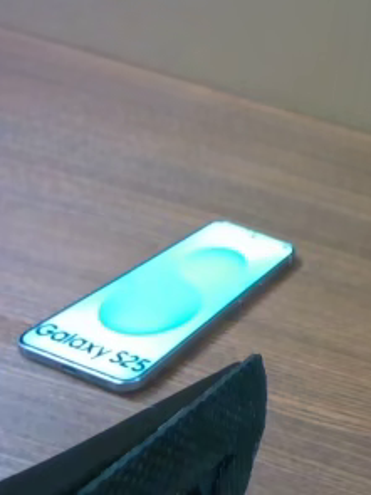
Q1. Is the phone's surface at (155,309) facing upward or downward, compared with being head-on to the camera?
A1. Up.

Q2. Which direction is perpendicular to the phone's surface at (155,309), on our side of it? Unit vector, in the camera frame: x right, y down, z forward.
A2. [-0.03, -0.83, -0.56]

